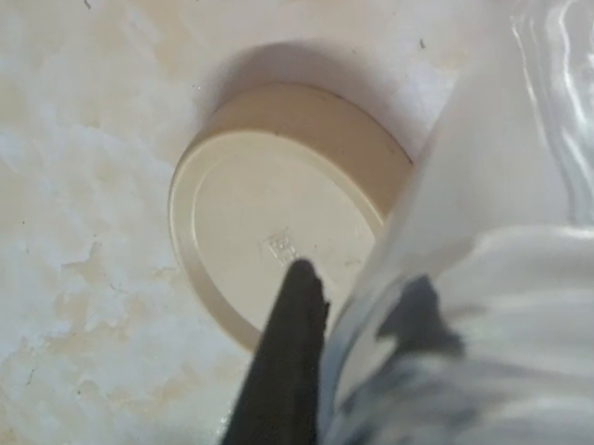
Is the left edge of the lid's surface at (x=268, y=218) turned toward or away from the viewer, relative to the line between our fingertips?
away from the viewer
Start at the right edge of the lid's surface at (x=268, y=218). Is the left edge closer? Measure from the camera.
no
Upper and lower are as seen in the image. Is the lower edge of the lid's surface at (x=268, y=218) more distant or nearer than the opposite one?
more distant
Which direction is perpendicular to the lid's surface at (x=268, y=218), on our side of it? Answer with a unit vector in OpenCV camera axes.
[-0.43, 0.60, -0.68]
